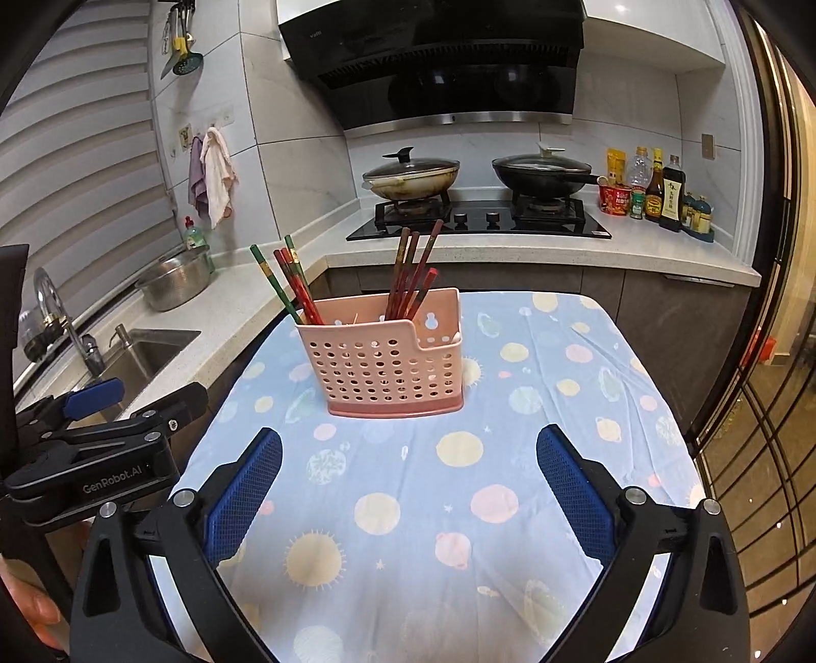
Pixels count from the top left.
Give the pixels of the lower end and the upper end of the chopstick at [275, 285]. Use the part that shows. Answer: [301, 325] and [251, 244]
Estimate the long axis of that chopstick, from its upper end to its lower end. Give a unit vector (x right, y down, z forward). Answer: x=0.36, y=0.77, z=0.52
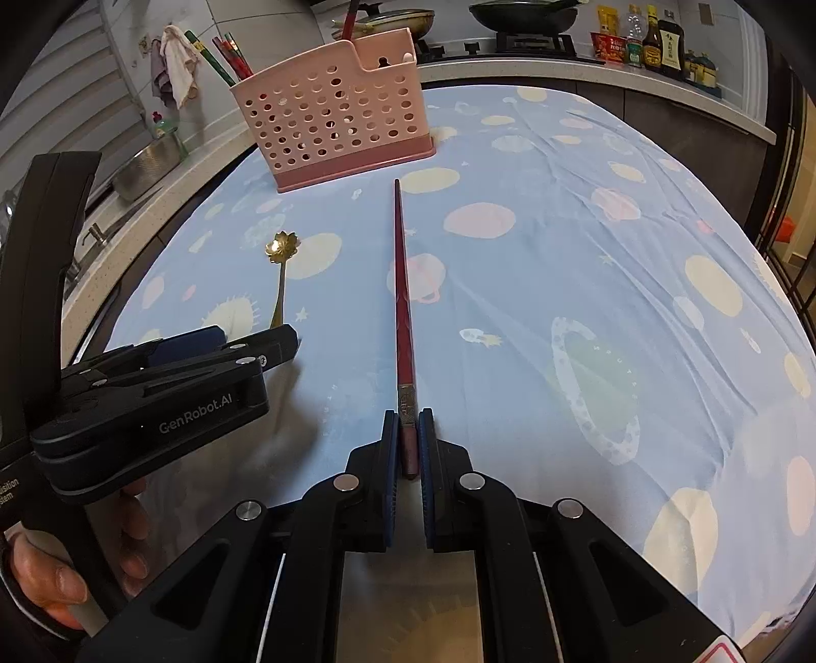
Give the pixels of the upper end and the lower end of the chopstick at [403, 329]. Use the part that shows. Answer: [396, 179] and [411, 480]
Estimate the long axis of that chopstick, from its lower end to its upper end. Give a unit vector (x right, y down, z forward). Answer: x=-0.05, y=-0.78, z=0.63
